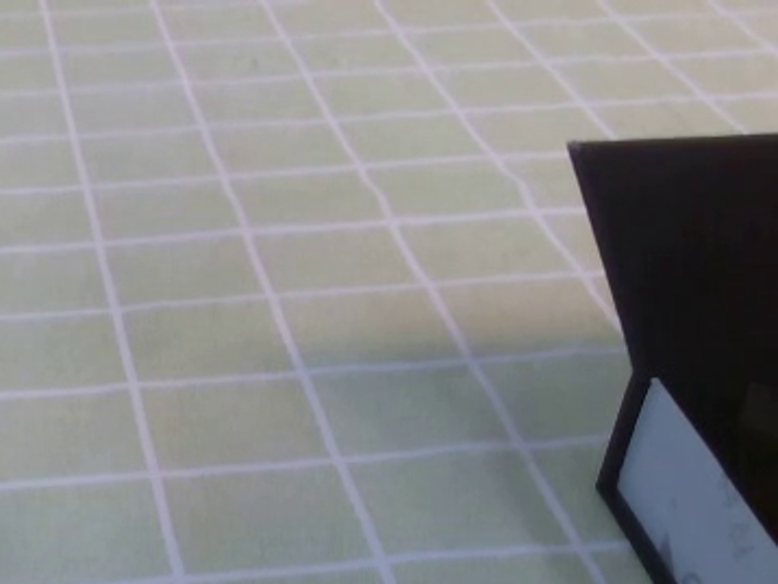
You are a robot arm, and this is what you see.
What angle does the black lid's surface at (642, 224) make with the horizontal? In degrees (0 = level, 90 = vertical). 57 degrees.
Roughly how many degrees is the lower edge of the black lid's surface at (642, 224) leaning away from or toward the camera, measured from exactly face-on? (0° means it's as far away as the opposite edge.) Toward by 3 degrees.
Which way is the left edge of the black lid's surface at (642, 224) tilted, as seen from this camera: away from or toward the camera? Toward.
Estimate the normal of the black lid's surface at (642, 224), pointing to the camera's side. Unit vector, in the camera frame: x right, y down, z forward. [0.12, -0.02, -0.99]
